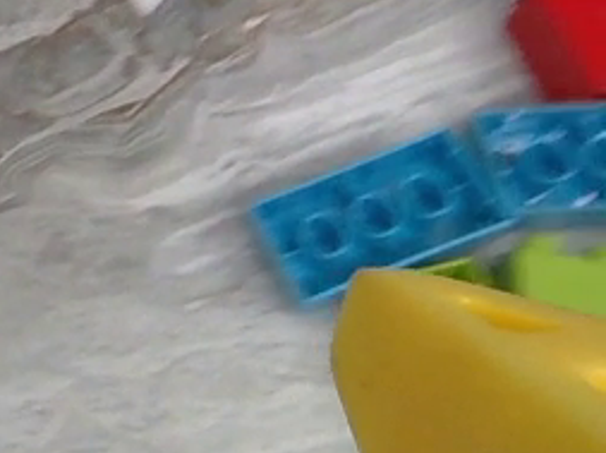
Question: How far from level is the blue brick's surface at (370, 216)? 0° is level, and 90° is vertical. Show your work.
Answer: Normal (right, down, forward): [0.17, -0.29, -0.94]
Up: [0.15, -0.30, -0.94]
Result: 1 degree.

